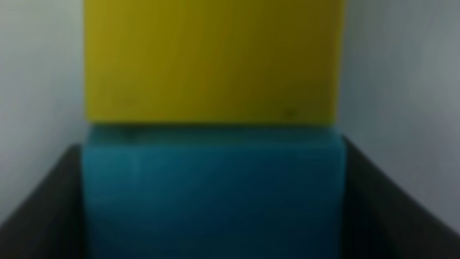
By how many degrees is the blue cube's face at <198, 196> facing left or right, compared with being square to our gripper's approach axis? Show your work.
Normal (right, down, forward): x=0.11, y=0.37, z=-0.92
Fingers: x=-0.10, y=-0.55, z=0.83
Result: 0 degrees.
